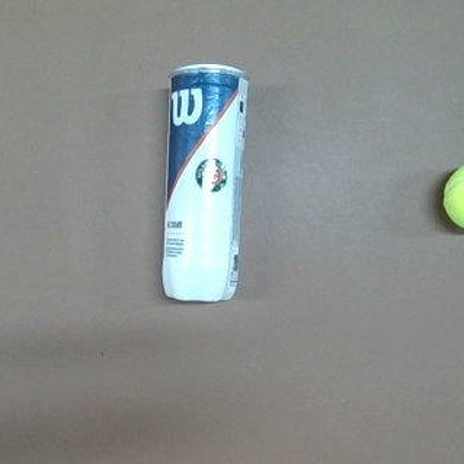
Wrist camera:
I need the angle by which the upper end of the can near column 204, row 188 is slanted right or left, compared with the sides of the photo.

Right by 2 deg.

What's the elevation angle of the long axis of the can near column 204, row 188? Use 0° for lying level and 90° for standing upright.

2 deg.

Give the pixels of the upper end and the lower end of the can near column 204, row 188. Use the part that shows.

column 208, row 64 and column 200, row 301

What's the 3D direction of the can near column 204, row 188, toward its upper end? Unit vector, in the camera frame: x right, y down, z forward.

x=0.04, y=-1.00, z=-0.02

